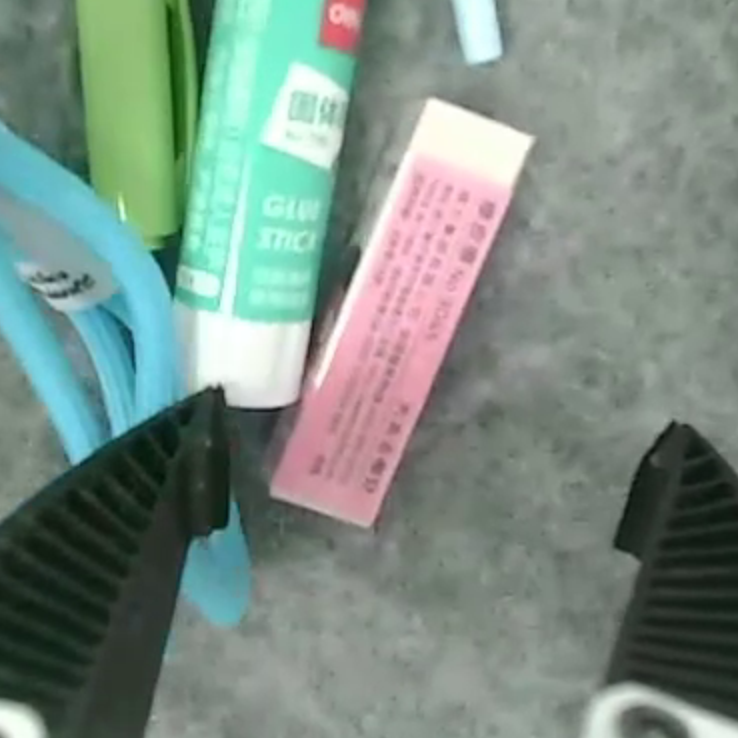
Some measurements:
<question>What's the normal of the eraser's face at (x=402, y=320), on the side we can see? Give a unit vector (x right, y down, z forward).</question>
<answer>(0.15, 0.29, -0.94)</answer>
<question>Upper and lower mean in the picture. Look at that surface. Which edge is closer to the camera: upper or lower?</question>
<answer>upper</answer>
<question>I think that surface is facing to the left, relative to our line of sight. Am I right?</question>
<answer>no</answer>
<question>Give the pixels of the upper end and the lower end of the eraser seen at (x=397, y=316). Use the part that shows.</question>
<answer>(x=480, y=116) and (x=314, y=515)</answer>
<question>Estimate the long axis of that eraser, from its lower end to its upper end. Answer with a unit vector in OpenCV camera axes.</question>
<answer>(0.38, -0.90, -0.22)</answer>
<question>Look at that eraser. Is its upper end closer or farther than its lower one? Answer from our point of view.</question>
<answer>closer</answer>
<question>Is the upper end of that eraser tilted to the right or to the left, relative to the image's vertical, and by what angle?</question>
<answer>right by 23 deg</answer>
